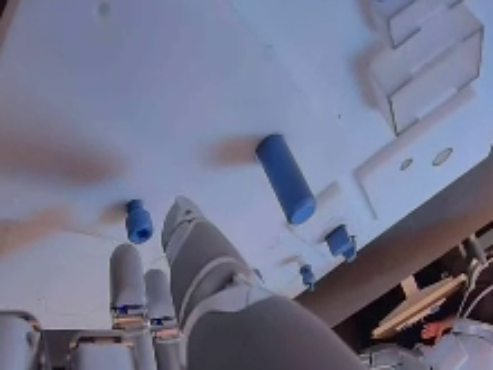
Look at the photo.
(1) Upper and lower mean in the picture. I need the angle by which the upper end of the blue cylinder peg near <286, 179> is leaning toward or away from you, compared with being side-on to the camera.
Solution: 35 degrees away.
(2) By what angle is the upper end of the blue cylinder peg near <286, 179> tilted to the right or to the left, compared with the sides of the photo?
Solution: 26 degrees left.
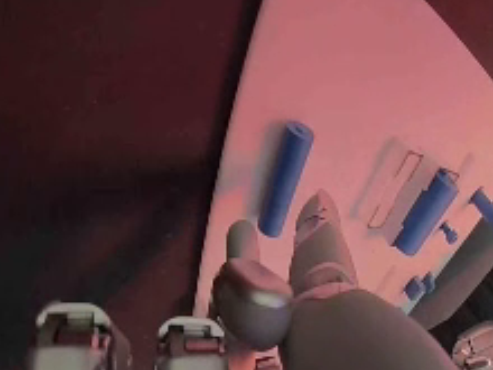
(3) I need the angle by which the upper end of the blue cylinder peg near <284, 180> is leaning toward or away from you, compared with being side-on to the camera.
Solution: 28 degrees toward.
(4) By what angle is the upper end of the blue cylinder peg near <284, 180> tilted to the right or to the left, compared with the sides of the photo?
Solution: 18 degrees right.
